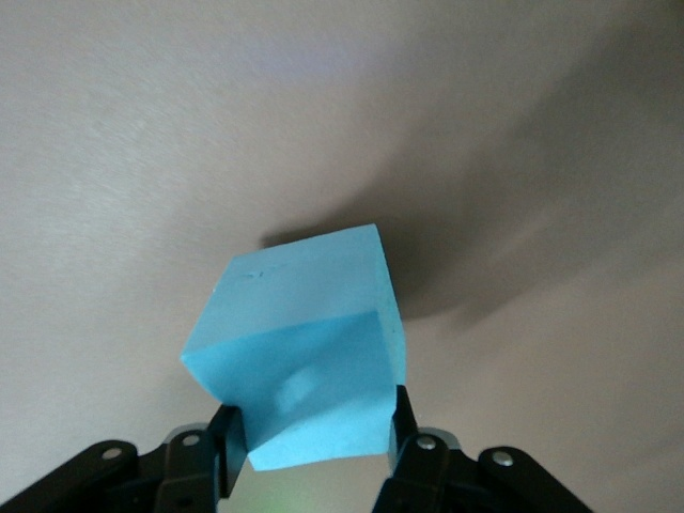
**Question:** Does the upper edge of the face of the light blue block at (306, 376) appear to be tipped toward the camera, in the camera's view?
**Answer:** yes

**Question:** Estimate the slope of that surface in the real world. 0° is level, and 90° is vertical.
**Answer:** 3 deg

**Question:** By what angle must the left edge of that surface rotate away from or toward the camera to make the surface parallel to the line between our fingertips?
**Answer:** turn it 1 deg toward the camera

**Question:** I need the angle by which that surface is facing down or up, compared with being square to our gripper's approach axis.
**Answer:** 24 deg down

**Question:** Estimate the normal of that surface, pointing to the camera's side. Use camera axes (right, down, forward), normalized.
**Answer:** [-0.01, 0.47, -0.88]

